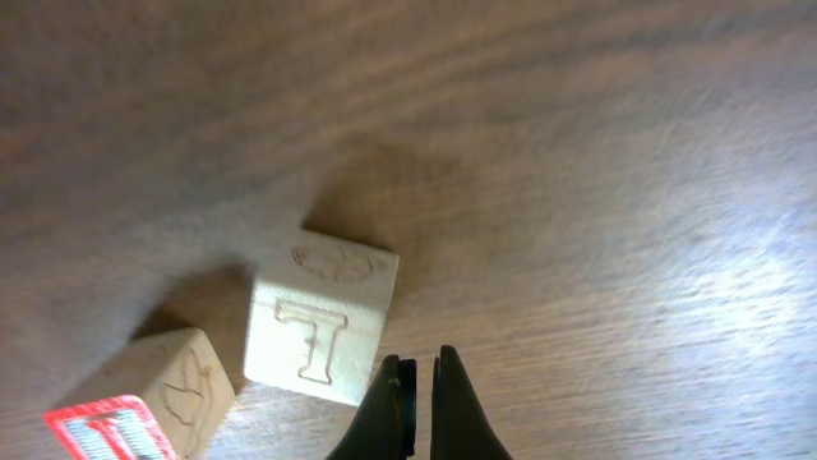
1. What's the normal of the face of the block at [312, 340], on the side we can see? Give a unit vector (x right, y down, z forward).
x=-0.09, y=0.20, z=-0.98
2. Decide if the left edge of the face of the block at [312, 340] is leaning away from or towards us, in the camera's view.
away
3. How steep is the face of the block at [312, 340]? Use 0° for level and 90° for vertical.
9 degrees
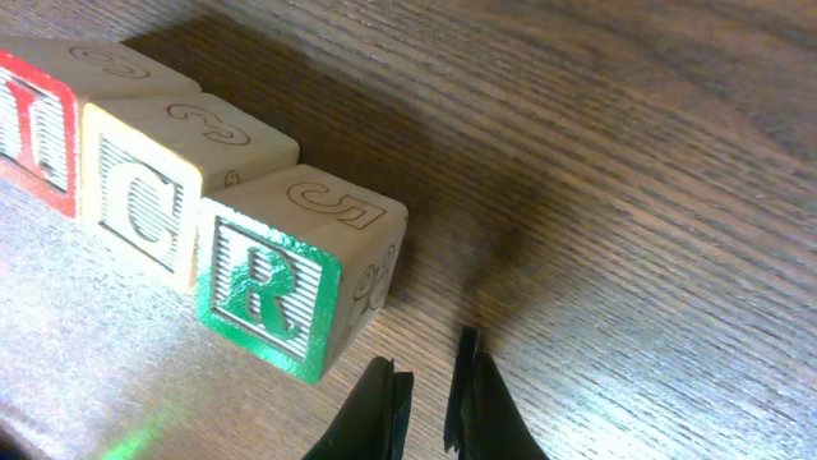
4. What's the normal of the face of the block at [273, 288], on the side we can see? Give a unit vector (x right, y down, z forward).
x=-0.32, y=0.34, z=-0.88
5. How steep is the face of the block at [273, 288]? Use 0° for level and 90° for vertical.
2 degrees
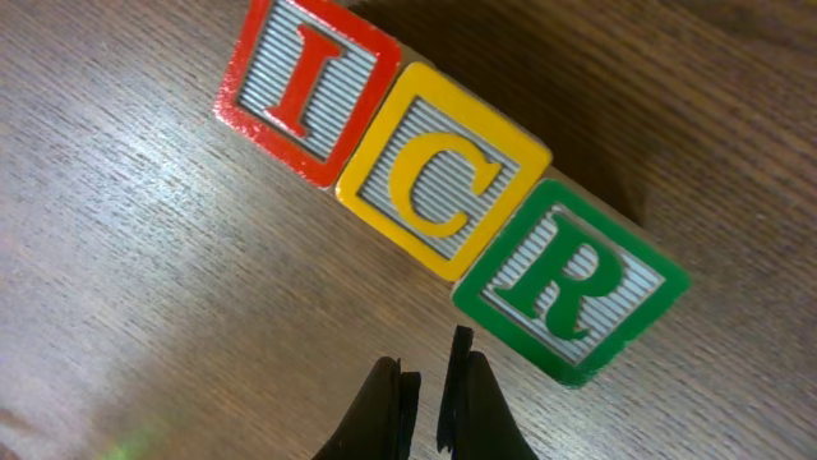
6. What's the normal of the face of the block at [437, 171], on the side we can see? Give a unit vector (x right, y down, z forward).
x=-0.26, y=0.26, z=-0.93
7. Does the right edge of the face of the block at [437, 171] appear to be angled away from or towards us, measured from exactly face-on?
towards
